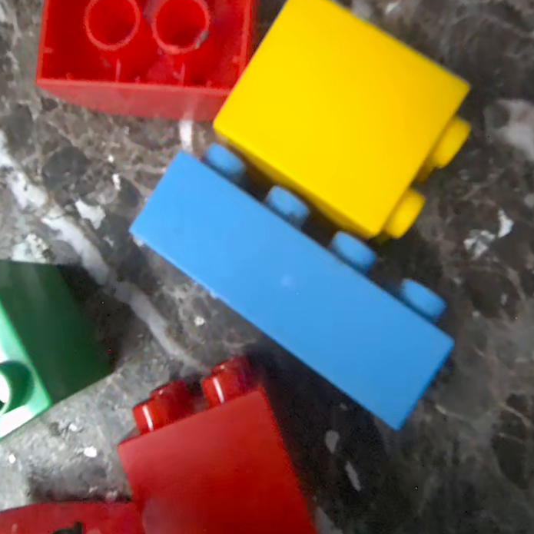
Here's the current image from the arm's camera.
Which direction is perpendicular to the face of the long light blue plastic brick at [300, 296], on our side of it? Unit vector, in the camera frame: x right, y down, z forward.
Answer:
x=-0.01, y=-0.01, z=-1.00
